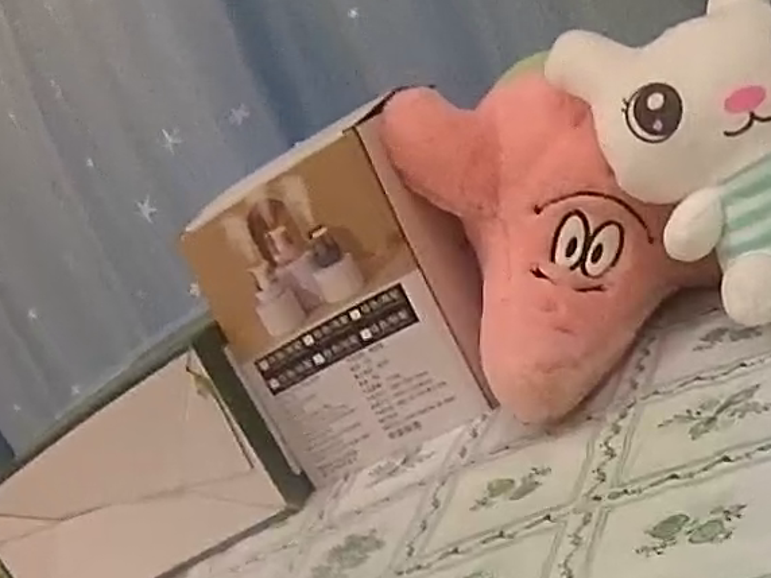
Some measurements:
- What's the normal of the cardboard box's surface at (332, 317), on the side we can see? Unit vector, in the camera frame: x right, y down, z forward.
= [-0.35, 0.34, -0.87]
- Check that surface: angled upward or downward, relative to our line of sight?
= down
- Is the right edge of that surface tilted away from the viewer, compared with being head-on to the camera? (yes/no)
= no
